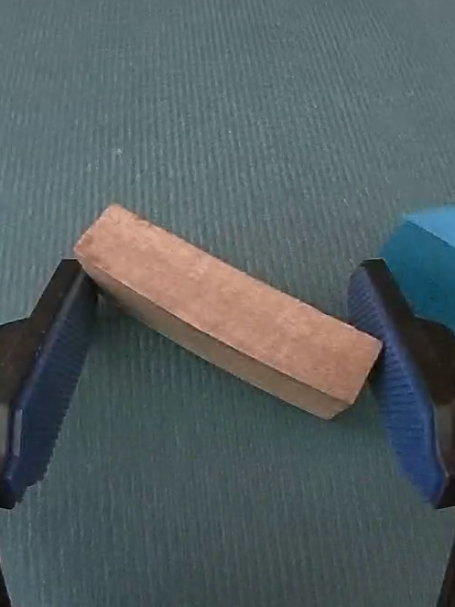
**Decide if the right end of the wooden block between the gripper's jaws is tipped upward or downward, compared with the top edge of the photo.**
downward

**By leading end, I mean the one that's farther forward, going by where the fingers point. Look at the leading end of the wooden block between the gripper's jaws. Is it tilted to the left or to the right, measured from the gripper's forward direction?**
to the left

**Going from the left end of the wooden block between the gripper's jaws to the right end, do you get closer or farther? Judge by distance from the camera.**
closer

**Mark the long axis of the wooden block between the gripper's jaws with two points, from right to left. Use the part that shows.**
<360, 391> and <86, 227>

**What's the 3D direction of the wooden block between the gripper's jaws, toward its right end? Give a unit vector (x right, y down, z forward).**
[0.85, 0.51, -0.14]

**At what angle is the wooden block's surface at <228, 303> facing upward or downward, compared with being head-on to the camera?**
upward by 16°

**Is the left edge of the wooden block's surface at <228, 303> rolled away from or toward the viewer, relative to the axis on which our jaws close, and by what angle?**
away from the viewer by 2°

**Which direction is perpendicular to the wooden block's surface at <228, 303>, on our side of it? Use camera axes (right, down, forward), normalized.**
[-0.03, -0.27, -0.96]

